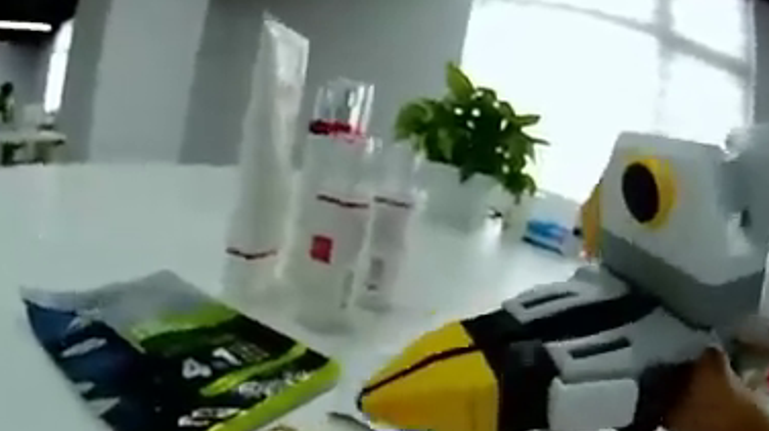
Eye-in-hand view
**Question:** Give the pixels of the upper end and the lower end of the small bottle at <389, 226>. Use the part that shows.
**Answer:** <404, 143> and <373, 309>

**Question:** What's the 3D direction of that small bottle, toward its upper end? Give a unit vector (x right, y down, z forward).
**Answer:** x=0.18, y=-0.98, z=-0.11

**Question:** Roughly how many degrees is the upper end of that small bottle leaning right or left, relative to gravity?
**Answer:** 3 degrees left

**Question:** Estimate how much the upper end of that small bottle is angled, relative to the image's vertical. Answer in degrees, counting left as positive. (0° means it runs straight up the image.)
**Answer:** -11

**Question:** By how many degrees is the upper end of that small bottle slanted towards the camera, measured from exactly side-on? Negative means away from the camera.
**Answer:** 8

